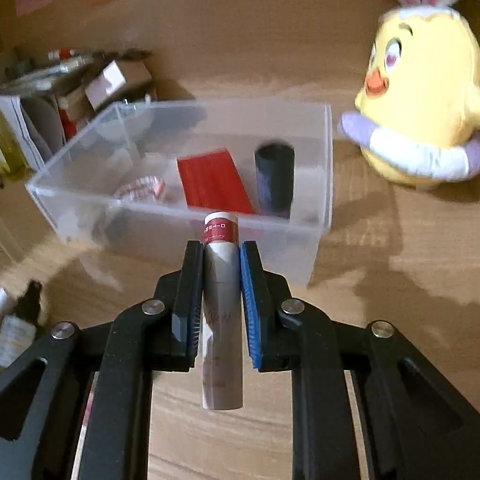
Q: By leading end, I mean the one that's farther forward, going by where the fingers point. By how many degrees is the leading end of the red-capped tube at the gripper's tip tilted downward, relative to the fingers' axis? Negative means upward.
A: -44
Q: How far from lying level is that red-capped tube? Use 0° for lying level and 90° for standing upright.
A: 20°
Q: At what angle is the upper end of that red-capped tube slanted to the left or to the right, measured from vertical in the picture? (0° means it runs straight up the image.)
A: left by 2°
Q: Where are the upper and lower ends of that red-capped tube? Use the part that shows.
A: <219, 211> and <225, 410>
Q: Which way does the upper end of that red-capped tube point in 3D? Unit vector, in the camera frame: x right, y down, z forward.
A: (-0.06, -0.94, 0.33)
